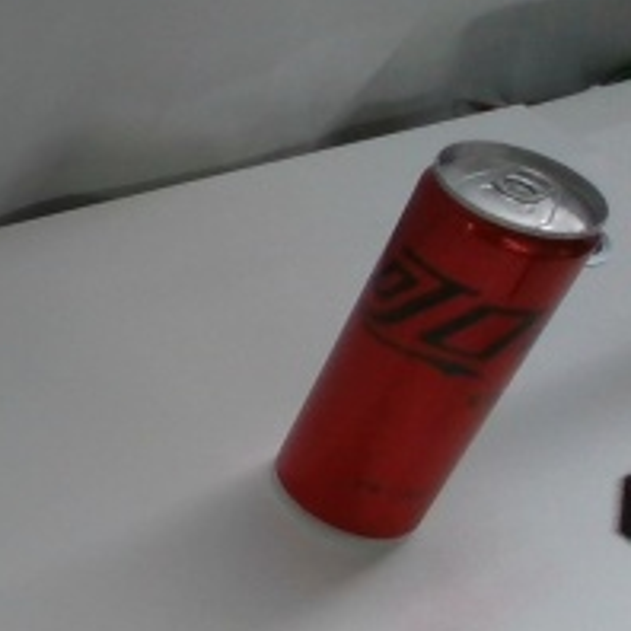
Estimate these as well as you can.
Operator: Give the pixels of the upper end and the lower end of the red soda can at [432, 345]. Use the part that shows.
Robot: [536, 153] and [332, 525]
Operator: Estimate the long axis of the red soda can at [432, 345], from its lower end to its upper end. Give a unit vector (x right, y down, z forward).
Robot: x=0.39, y=-0.87, z=-0.29
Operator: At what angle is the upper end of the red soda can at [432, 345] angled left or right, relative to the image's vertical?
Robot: Right by 29°
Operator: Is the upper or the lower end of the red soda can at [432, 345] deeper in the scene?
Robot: Lower
